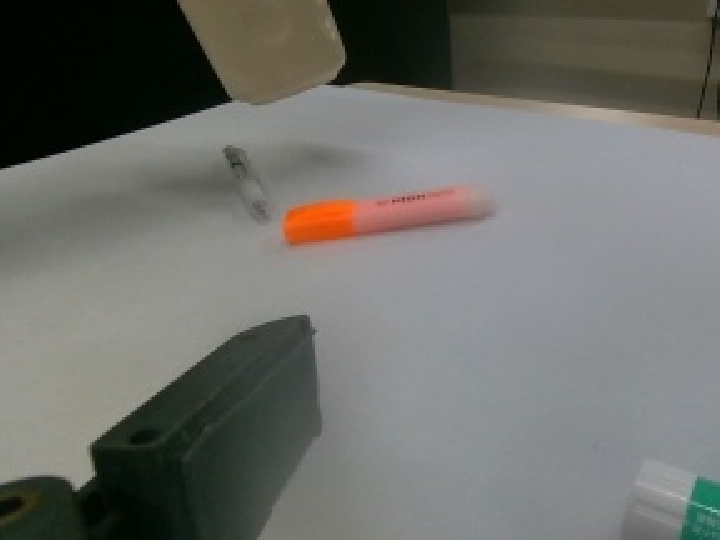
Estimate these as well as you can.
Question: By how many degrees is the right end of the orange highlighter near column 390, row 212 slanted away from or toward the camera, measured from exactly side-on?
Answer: 6° toward the camera

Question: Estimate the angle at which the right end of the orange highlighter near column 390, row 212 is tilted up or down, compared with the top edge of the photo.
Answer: 8° up

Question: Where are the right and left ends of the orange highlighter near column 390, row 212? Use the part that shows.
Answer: column 490, row 199 and column 283, row 226

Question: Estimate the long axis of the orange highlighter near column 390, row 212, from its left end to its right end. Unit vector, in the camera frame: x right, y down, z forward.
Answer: (0.98, -0.15, -0.16)

